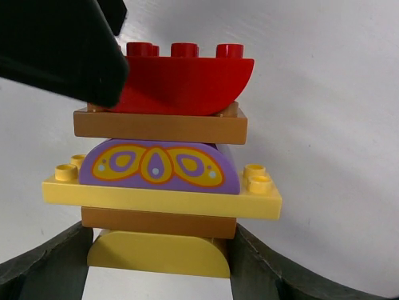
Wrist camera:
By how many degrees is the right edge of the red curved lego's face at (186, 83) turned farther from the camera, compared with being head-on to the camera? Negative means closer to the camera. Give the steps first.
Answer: Normal (right, down, forward): x=-0.03, y=0.23, z=-0.97
Result: -4
